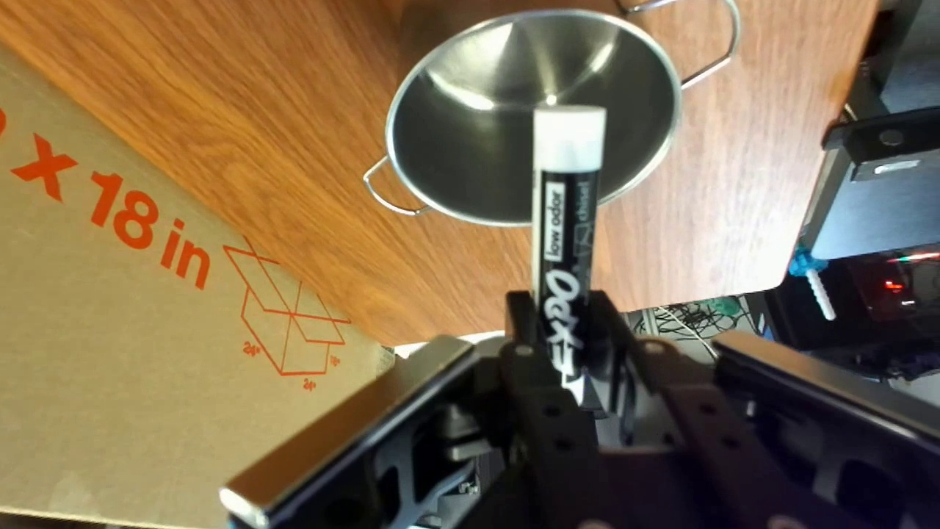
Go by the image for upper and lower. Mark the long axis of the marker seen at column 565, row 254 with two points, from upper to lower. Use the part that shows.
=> column 565, row 105 and column 565, row 401
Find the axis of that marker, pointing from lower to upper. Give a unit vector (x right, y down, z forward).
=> [-0.07, -0.91, -0.41]
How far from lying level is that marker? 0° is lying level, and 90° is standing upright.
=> 34°
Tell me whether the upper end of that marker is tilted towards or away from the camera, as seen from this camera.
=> towards the camera
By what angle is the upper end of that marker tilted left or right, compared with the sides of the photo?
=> 0°
